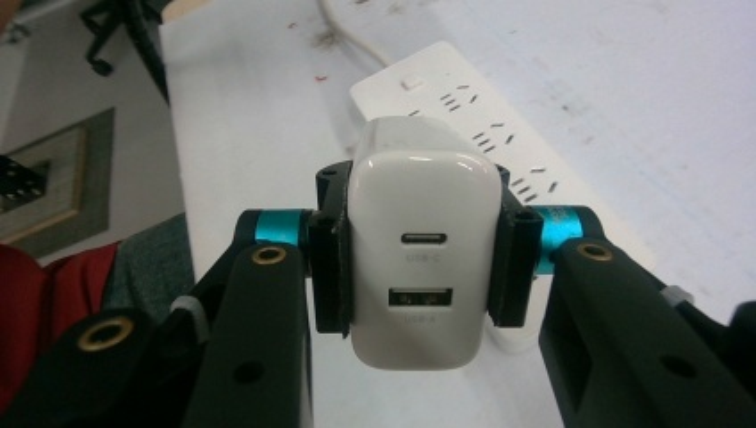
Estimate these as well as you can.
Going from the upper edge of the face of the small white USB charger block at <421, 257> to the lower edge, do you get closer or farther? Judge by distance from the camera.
farther

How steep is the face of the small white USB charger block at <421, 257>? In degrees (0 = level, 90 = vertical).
47°

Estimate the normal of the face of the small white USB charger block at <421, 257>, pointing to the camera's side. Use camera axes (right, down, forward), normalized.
[-0.02, 0.31, -0.95]

